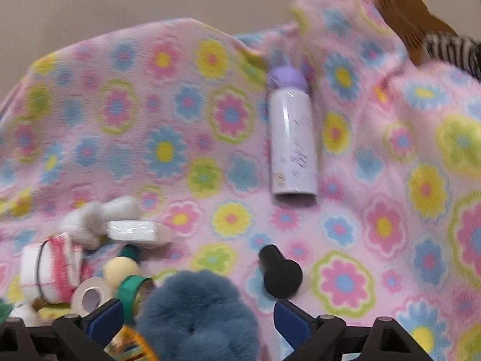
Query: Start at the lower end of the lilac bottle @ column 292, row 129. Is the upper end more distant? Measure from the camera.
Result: yes
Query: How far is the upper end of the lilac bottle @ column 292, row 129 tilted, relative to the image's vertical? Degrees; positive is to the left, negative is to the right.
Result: 2
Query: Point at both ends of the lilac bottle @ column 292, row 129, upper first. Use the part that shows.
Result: column 287, row 65 and column 292, row 194
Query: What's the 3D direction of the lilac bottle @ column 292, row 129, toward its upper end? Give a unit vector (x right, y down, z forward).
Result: [0.04, -0.98, 0.21]
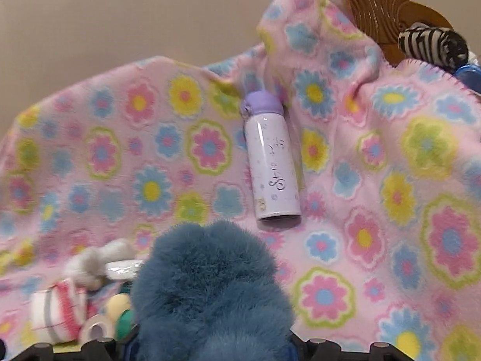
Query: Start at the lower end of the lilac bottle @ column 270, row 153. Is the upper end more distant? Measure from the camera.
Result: yes
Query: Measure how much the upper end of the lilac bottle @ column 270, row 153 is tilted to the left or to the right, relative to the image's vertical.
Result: left by 8°
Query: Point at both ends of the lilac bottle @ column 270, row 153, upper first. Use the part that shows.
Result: column 260, row 90 and column 278, row 218
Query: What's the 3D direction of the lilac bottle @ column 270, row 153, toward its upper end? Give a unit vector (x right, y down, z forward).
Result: [-0.09, -0.96, 0.27]
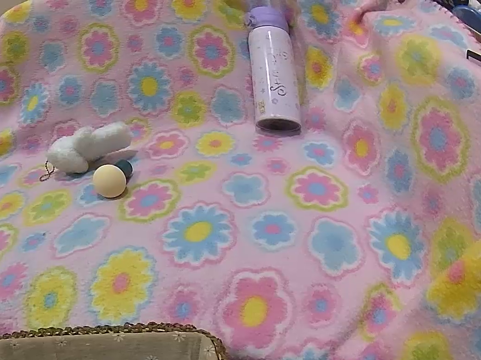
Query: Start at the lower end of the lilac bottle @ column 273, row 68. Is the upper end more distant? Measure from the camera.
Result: yes
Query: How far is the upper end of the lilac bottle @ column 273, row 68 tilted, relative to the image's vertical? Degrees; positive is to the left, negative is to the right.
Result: 7
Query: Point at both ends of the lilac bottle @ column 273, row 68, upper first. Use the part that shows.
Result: column 264, row 5 and column 278, row 133
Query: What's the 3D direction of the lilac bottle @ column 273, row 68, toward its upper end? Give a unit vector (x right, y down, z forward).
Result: [0.04, -0.98, 0.17]
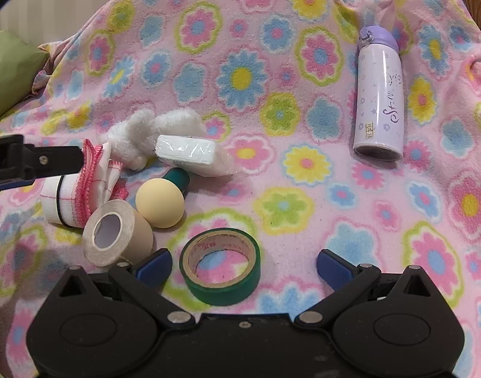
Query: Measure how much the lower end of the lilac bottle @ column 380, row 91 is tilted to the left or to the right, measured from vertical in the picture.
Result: right by 1°
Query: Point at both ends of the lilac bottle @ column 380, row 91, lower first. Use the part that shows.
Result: column 377, row 159 and column 374, row 25
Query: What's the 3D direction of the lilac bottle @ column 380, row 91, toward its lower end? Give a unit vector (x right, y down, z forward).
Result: [-0.20, 0.98, -0.03]
